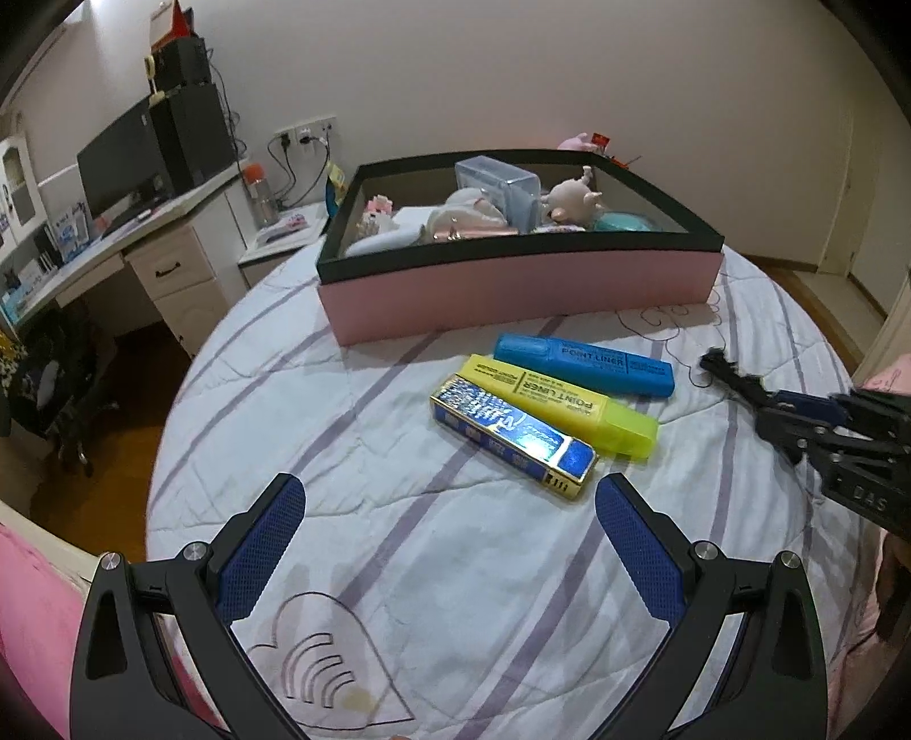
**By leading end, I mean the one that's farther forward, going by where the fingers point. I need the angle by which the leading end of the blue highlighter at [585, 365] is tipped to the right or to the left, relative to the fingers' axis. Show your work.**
Ends: left [495, 346]; right [674, 386]
Axis, right to left (right, down, forward): (-0.96, -0.21, 0.21)
Fingers: (-0.04, -0.25, 0.97)
Result: left by 73 degrees

